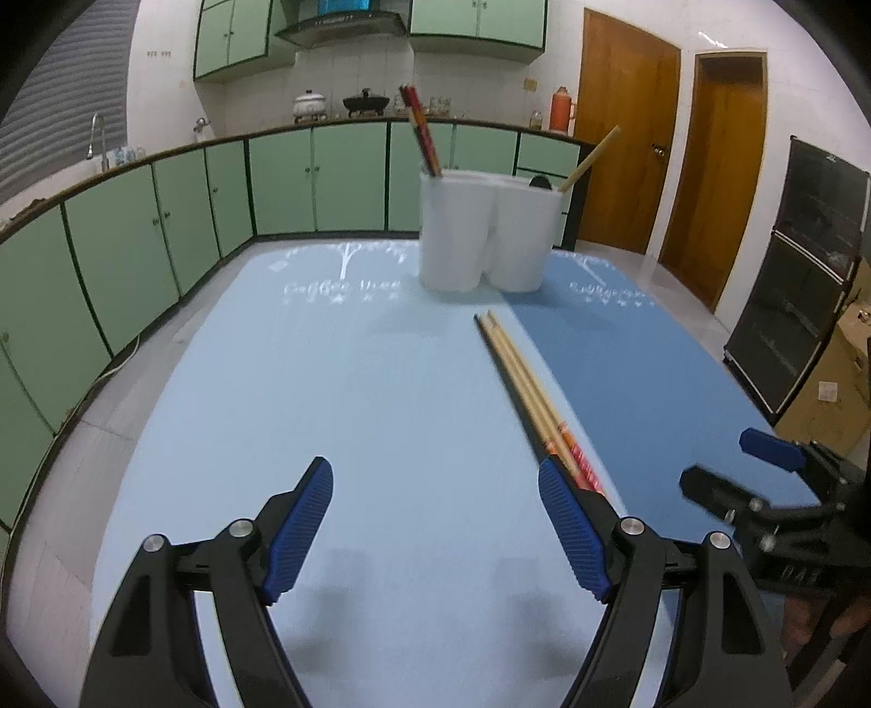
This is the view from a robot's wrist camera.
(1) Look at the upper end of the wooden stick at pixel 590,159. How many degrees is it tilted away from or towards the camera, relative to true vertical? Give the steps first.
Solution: Ends: upper 619,126; lower 561,193
Axis, lower to upper (right, down, forward): [0.46, -0.54, -0.71]
Up: [0.06, -0.79, -0.62]
Result: Towards by 2°.
